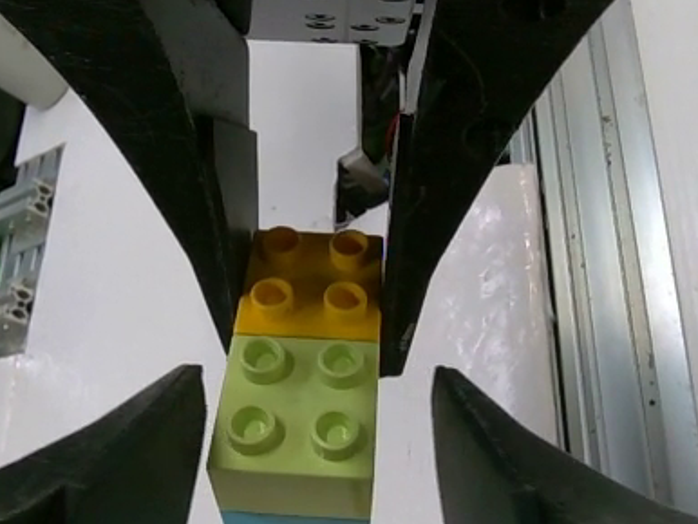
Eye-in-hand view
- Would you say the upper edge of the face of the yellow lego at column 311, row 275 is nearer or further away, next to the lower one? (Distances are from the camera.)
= Further away.
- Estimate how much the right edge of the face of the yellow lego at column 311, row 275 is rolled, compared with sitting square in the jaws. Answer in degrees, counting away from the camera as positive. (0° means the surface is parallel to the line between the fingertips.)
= 1
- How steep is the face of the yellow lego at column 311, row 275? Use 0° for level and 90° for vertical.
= 37 degrees.
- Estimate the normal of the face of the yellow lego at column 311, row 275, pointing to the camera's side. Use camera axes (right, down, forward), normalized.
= x=0.01, y=-0.66, z=-0.75
